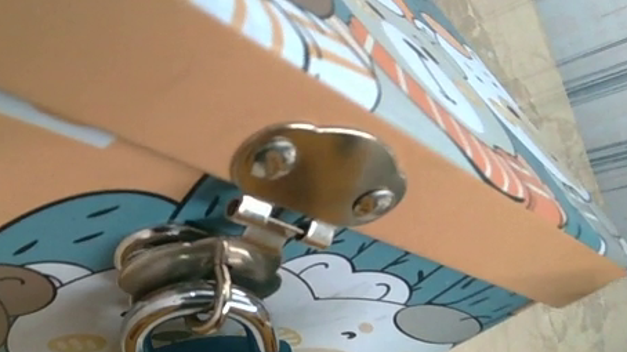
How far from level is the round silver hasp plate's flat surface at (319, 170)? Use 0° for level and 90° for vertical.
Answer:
62°
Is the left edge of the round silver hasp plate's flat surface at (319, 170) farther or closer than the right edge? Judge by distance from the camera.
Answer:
Closer
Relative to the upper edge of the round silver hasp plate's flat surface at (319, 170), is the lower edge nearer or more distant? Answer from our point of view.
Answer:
More distant
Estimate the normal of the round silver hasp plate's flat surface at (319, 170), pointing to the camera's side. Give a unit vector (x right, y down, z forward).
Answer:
(0.30, 0.67, -0.68)
